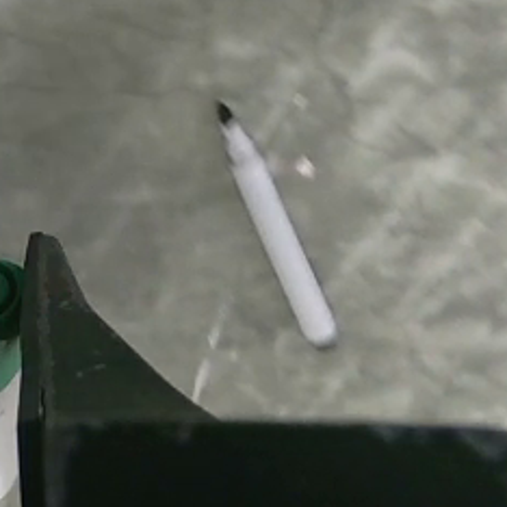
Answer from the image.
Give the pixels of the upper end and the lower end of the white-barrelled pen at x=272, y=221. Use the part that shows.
x=218, y=102 and x=328, y=346

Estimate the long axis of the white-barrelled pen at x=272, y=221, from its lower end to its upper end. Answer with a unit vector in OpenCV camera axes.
x=-0.33, y=-0.75, z=-0.58

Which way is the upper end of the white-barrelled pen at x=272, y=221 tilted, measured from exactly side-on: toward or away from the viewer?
toward

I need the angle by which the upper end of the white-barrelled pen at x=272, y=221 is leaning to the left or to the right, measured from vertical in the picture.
24° left

